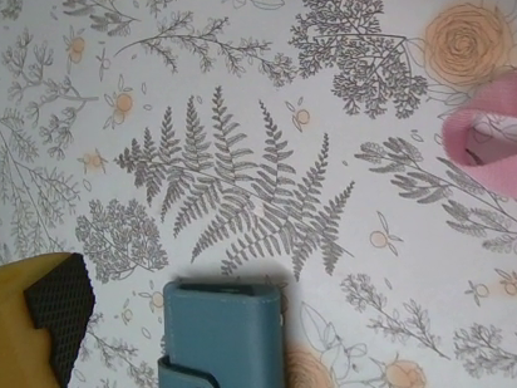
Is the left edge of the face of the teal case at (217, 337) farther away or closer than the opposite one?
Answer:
Farther away.
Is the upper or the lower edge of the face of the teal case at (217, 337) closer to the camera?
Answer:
Upper.
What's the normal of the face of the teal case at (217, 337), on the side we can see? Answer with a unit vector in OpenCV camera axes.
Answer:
[-0.53, 0.15, -0.84]
